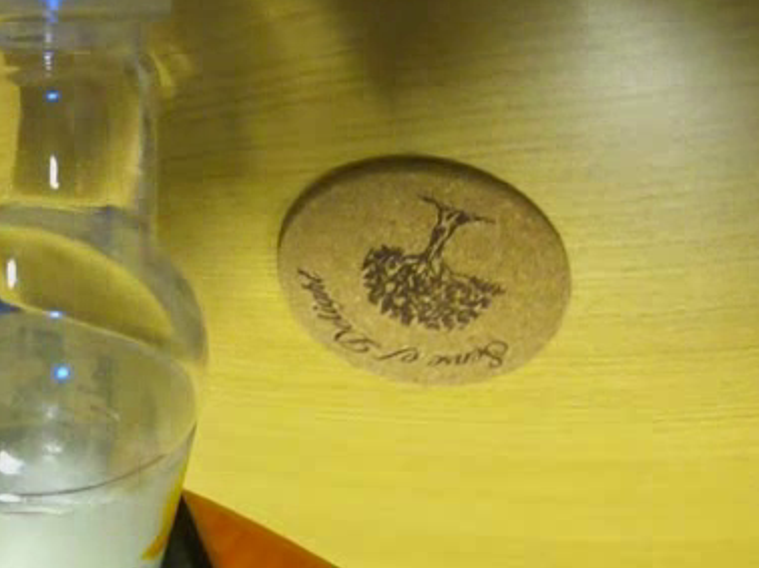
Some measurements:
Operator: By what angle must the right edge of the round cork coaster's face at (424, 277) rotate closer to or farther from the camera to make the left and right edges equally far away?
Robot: Turn it 11 degrees farther from the camera
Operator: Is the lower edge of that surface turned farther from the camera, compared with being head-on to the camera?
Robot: Yes
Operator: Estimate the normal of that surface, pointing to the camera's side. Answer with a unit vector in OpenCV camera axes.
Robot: x=-0.22, y=0.61, z=-0.76
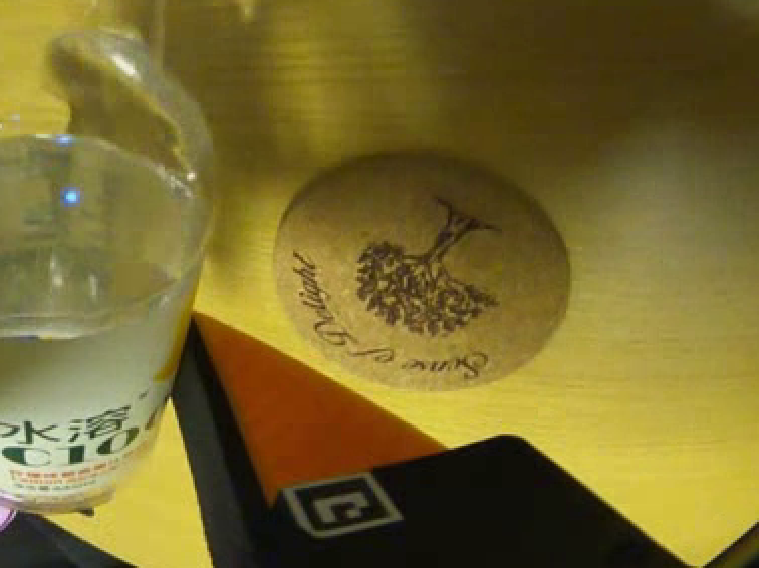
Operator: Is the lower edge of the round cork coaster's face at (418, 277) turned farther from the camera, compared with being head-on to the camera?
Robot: Yes
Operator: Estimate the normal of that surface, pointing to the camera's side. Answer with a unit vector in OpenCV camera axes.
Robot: x=-0.37, y=0.53, z=-0.77
